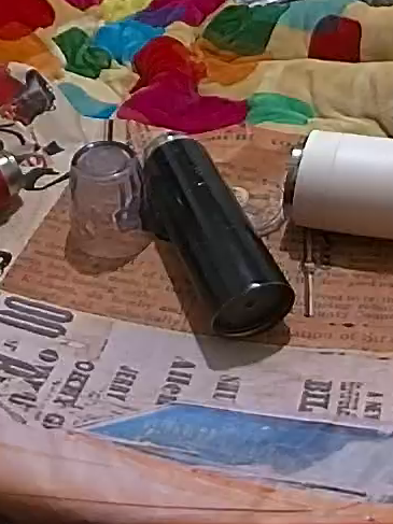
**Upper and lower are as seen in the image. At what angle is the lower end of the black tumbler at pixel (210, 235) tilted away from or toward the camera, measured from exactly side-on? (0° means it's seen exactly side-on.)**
42 deg toward.

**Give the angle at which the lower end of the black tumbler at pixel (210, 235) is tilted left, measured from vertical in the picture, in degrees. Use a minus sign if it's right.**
-31

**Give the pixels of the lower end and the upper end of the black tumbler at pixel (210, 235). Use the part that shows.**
(267, 328) and (154, 140)

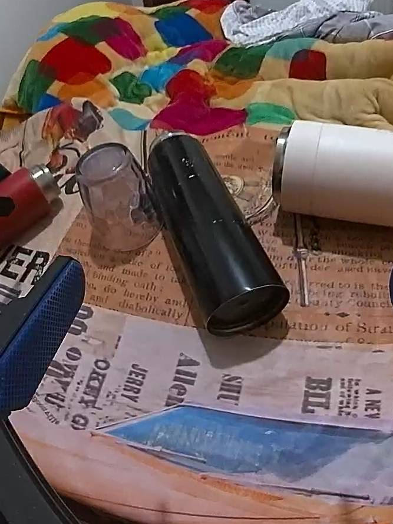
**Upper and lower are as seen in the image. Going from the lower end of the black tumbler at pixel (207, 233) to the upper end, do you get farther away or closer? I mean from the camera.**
Farther away.

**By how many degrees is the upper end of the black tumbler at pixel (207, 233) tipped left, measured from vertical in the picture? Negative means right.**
25

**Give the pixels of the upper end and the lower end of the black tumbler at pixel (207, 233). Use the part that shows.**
(164, 135) and (254, 328)

